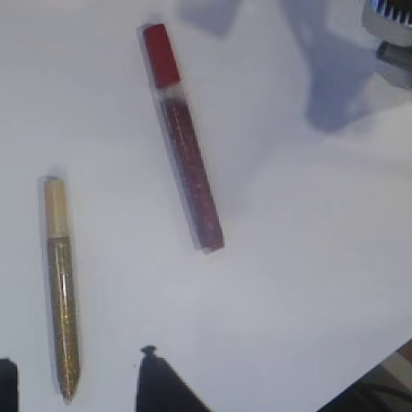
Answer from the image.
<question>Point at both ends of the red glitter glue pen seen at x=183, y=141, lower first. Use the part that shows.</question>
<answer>x=213, y=250 and x=152, y=25</answer>
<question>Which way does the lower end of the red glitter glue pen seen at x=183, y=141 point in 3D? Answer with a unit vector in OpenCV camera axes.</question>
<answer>x=0.26, y=0.96, z=0.11</answer>
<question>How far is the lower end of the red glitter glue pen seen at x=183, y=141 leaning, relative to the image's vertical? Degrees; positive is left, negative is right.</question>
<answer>-15</answer>
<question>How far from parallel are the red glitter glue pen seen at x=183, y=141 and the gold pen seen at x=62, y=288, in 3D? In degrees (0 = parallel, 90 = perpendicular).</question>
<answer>13°</answer>
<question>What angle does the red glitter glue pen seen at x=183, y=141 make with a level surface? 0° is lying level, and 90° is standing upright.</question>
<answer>2°</answer>
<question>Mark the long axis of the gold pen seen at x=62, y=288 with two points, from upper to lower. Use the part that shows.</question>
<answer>x=53, y=177 and x=71, y=403</answer>
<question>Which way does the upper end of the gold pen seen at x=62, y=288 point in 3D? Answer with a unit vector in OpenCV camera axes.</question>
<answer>x=-0.05, y=-1.00, z=-0.07</answer>
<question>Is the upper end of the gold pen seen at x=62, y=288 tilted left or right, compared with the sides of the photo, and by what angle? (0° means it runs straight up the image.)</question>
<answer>left by 5°</answer>
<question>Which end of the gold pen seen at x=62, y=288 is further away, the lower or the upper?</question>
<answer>lower</answer>
